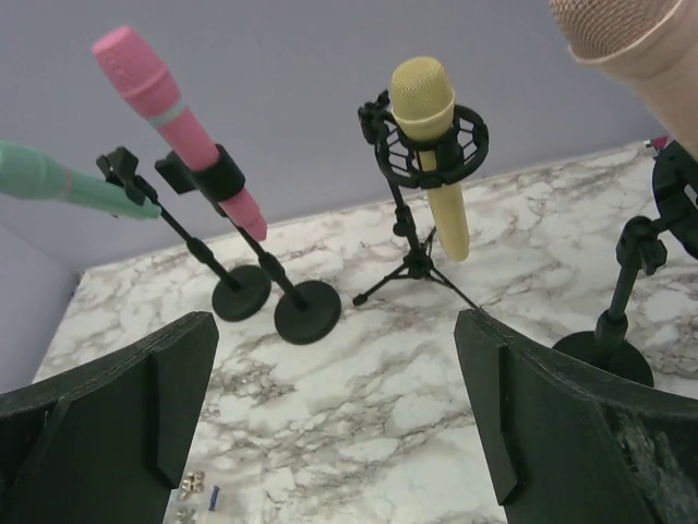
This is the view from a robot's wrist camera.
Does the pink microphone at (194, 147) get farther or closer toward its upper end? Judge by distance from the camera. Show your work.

Ends: upper (105, 35); lower (266, 237)
Axis, lower to upper (right, down, forward): (-0.38, -0.60, -0.70)
Result: Closer

